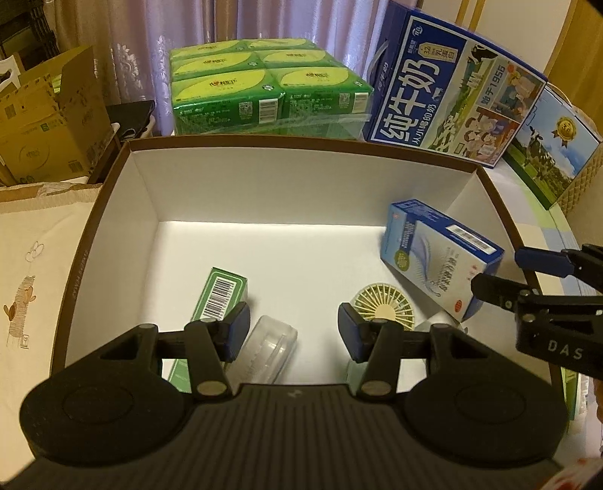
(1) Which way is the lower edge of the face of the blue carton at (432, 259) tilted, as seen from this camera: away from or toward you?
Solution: Away.
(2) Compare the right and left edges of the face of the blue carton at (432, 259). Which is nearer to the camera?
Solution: Right.
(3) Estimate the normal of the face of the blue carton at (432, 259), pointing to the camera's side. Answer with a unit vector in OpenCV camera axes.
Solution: x=-0.91, y=0.24, z=-0.34
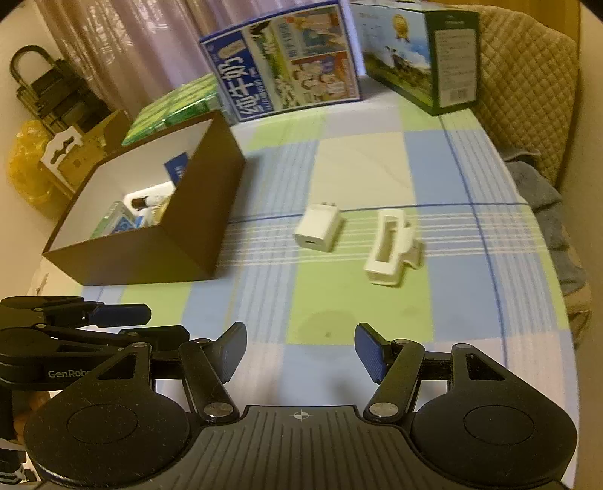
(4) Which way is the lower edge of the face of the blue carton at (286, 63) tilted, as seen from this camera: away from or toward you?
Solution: Away.
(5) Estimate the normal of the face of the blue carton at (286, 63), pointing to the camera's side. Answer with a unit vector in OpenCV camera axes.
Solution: x=-0.11, y=0.83, z=-0.54
